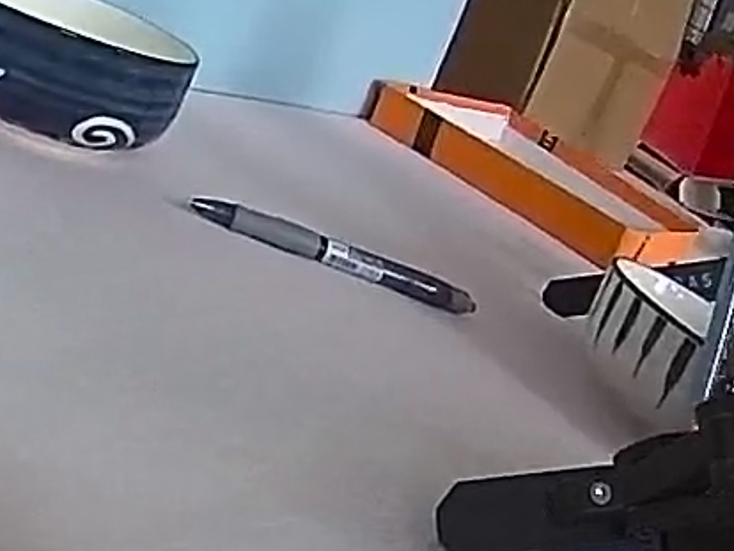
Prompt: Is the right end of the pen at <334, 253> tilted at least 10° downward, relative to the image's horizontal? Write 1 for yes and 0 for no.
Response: 1

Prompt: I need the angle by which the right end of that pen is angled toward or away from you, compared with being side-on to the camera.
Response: Away by 26°.

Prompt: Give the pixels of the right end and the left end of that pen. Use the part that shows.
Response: <474, 307> and <191, 202>

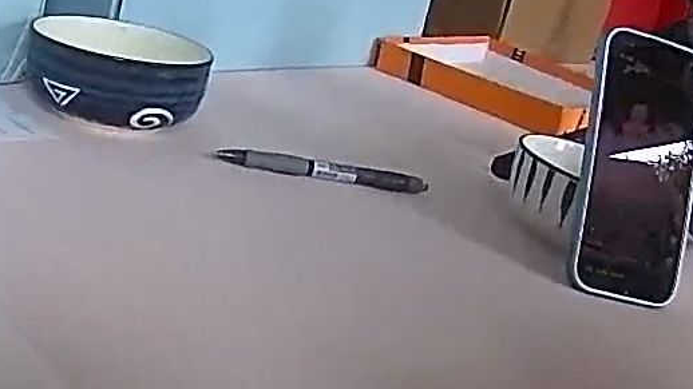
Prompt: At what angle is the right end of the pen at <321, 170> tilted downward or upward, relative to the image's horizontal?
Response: Down by 9°.

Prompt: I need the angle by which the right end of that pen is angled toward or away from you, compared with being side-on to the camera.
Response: Away by 20°.

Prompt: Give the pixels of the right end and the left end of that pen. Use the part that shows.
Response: <427, 187> and <215, 154>

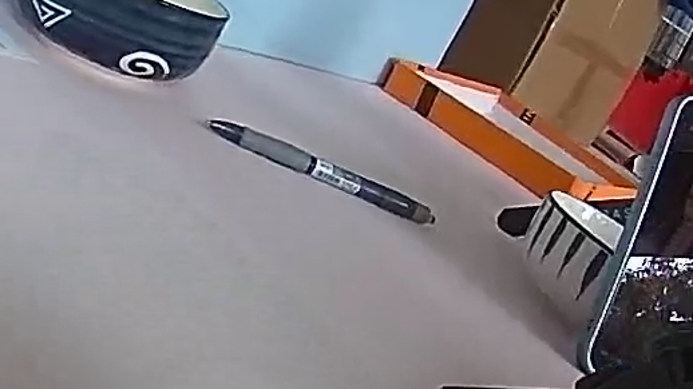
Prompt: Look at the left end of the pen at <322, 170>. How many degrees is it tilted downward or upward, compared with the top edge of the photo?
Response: Up by 23°.

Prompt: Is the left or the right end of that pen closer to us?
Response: Left.

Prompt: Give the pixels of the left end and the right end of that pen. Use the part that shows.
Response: <208, 122> and <434, 219>

